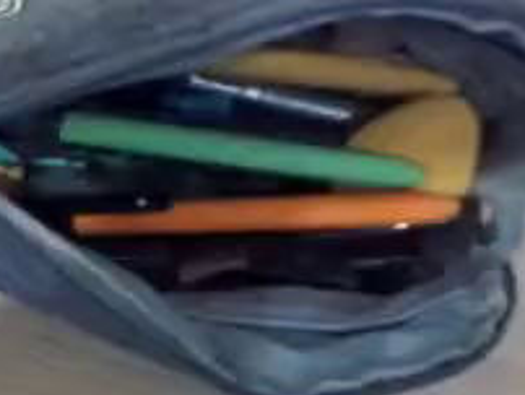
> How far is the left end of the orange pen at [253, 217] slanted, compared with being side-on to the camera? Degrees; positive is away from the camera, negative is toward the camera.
-4
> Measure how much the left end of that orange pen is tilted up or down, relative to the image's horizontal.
3° down
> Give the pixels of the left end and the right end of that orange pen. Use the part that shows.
[74, 226] and [460, 206]
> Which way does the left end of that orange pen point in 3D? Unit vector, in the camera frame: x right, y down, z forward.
(-1.00, 0.01, -0.07)
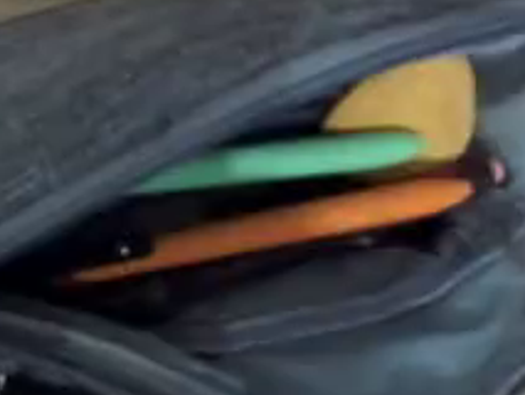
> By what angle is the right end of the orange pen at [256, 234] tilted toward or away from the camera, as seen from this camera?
11° away
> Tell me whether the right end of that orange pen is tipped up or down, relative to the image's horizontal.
up
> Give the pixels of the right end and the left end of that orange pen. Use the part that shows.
[471, 185] and [66, 277]
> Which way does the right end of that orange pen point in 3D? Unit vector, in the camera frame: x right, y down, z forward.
(0.96, -0.21, 0.19)
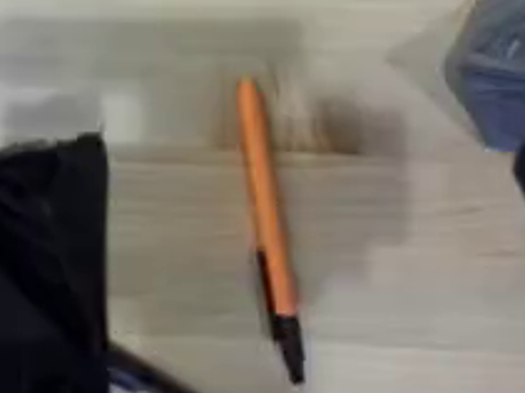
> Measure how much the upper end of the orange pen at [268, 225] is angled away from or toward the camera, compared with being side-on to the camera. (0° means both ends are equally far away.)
8° toward
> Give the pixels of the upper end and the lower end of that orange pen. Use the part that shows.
[245, 77] and [293, 382]
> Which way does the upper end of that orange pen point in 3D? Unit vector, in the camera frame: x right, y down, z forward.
(-0.14, -0.99, -0.10)
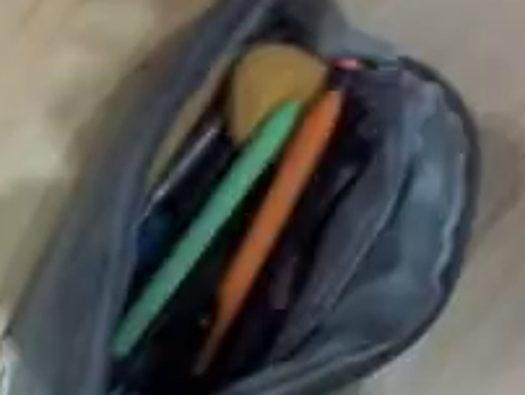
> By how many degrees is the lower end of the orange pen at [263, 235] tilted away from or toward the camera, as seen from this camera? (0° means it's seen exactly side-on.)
7° away
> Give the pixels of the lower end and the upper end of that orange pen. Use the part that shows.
[195, 372] and [337, 86]
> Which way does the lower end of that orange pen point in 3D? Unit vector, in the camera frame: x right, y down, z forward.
(-0.41, 0.91, 0.08)
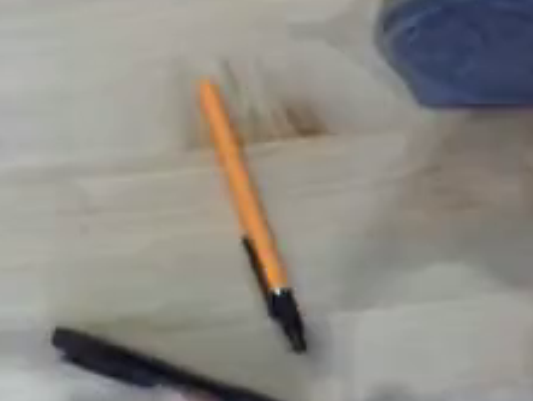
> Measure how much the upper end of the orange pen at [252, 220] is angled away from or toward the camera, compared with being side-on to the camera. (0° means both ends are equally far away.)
8° away
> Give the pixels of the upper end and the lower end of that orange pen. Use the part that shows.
[203, 80] and [298, 353]
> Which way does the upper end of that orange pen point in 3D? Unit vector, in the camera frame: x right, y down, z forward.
(-0.34, -0.93, 0.15)
